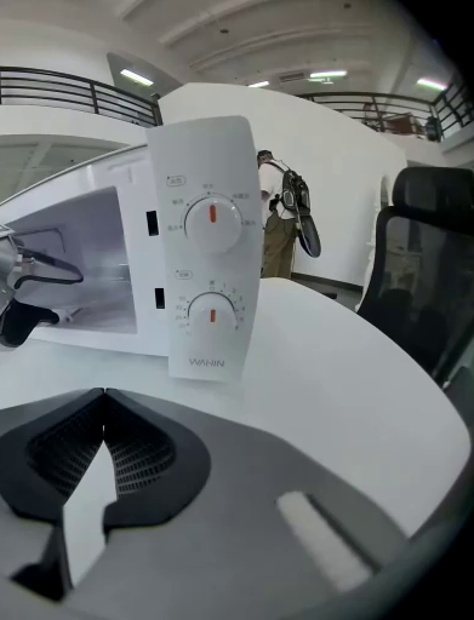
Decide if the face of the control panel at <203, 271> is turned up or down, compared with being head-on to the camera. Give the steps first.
Normal (right, down, forward): (0.19, 0.45, -0.87)
Result: Down.
